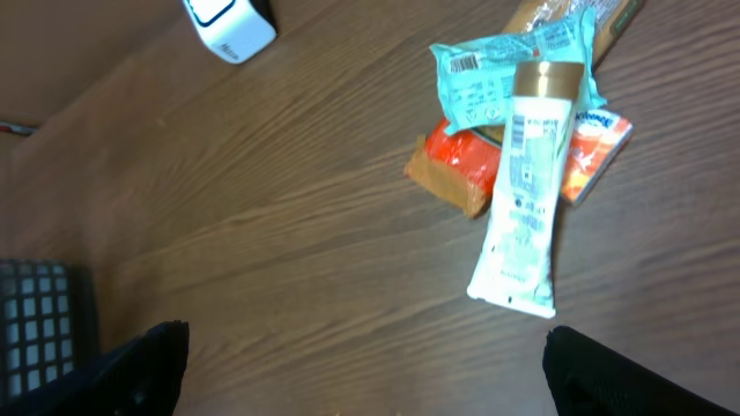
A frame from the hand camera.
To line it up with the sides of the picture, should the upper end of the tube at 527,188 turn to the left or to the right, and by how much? turn it 11° left
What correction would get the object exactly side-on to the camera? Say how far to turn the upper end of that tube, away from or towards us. turn it 20° away from us
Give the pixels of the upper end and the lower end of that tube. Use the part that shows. 550,61 and 504,307
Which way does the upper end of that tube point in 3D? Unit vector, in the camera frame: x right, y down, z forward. x=0.01, y=-0.92, z=-0.40
